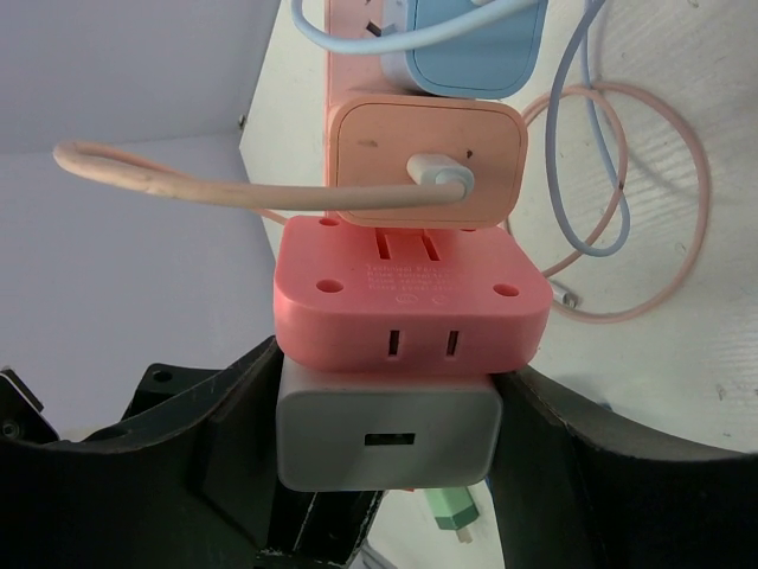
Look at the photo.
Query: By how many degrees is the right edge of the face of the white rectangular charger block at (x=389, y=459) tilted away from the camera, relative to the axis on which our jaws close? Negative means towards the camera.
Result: 5
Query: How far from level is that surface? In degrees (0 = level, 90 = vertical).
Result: 64 degrees
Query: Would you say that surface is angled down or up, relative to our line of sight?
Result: down
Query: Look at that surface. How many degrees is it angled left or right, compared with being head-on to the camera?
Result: 8 degrees right
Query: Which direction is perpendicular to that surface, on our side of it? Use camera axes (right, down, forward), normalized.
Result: (0.07, 0.45, -0.89)
